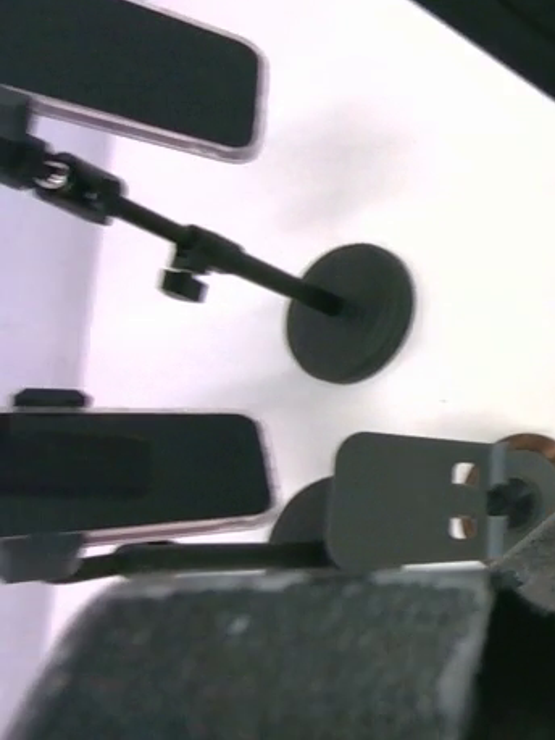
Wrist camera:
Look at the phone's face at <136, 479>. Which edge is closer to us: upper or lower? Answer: the lower edge
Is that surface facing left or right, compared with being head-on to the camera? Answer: right
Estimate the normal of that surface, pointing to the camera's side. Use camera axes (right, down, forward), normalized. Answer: (0.25, -0.67, -0.70)
